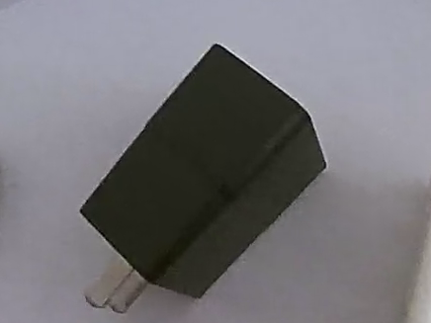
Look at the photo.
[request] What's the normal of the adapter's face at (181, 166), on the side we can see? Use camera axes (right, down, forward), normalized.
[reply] [-0.27, -0.28, -0.92]
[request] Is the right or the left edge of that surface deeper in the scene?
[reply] Left
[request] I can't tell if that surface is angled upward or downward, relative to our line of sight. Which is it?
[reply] Up
